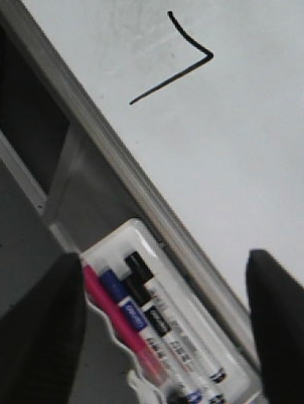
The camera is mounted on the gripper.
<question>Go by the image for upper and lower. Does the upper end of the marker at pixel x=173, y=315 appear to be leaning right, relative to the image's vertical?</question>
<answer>No.</answer>
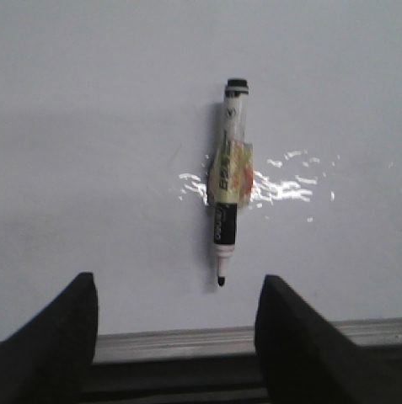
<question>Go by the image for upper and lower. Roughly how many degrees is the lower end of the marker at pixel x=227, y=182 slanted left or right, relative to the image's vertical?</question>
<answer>3 deg left.</answer>
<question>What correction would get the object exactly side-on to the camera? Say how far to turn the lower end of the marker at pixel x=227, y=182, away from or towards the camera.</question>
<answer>Turn it 6 deg towards the camera.</answer>
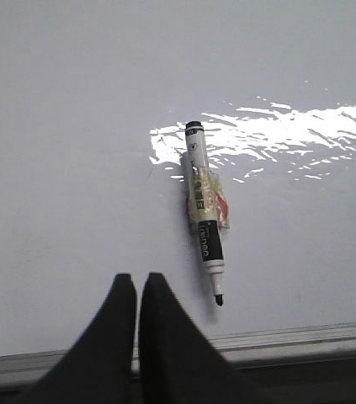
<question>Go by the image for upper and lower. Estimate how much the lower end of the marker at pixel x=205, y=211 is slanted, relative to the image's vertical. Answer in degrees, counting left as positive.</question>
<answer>-9</answer>
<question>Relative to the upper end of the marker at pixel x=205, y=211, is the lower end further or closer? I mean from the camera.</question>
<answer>Closer.</answer>
